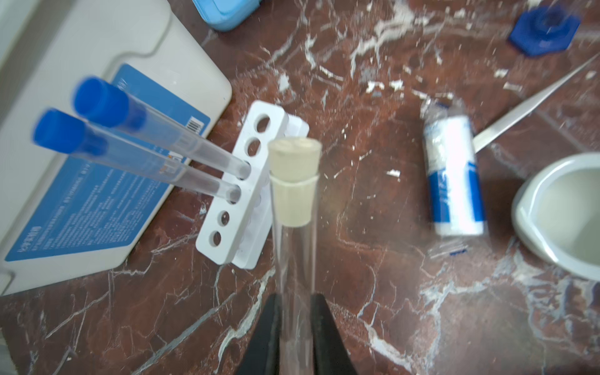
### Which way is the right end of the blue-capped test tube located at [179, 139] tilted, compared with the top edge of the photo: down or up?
down

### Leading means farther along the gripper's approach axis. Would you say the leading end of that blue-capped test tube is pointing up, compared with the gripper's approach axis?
no

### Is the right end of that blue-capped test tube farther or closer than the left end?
farther

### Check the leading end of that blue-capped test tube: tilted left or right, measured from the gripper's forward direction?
right

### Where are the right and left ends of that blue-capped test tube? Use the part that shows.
[250, 173] and [76, 90]

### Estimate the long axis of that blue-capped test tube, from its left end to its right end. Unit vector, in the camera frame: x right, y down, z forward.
x=0.21, y=0.13, z=0.97

